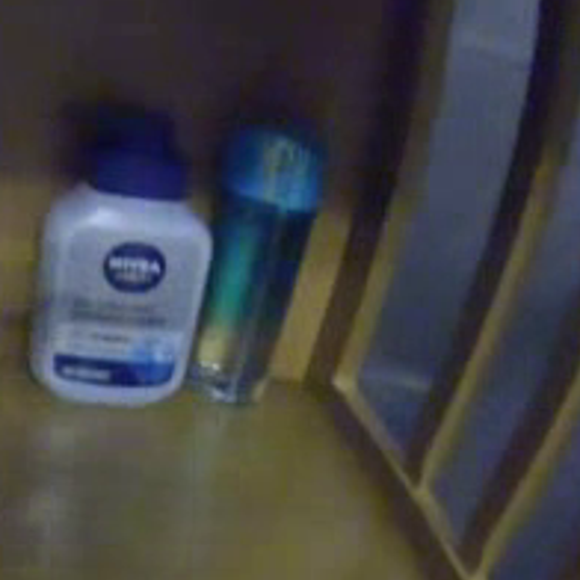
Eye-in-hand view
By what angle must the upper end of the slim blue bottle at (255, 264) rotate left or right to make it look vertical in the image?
Turn it left by 12 degrees.

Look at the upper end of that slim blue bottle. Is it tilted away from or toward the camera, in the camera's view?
Toward the camera.

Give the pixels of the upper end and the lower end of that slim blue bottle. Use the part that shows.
(280, 127) and (222, 403)

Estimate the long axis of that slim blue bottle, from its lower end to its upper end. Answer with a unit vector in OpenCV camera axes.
[0.24, -0.88, -0.42]

